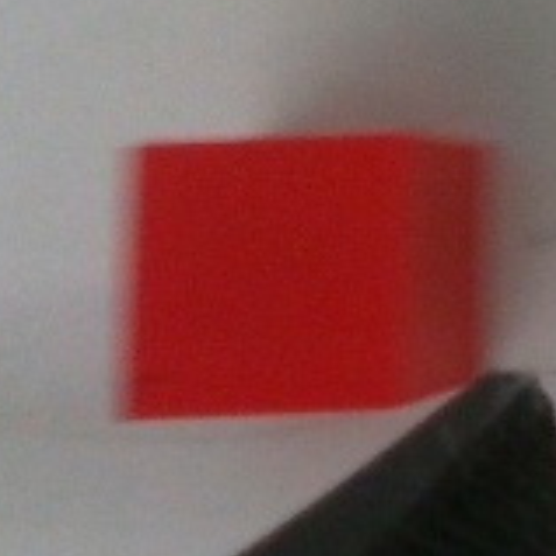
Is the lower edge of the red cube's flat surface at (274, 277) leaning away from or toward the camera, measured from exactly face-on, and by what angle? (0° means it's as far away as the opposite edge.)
5° toward the camera

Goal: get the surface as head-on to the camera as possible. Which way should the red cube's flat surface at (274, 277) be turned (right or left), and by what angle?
turn it 16° right

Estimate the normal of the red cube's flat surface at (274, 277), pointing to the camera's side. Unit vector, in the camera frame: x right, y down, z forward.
(-0.27, -0.08, -0.96)

